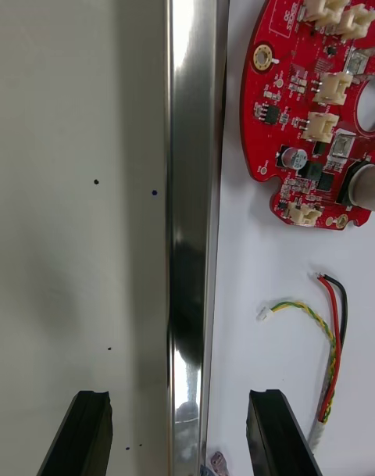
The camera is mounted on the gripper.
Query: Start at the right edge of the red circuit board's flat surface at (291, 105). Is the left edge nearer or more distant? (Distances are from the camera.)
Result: Nearer.
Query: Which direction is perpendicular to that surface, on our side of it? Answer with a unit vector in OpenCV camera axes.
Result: x=0.37, y=0.37, z=-0.85
